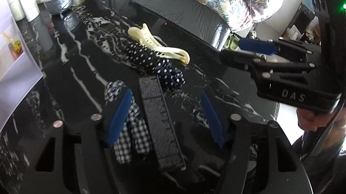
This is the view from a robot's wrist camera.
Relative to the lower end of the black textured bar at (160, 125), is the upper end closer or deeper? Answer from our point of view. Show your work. Ends: upper (147, 76); lower (174, 172)
Axis, lower to upper (right, down, forward): [-0.29, -0.89, 0.34]
Result: Deeper.
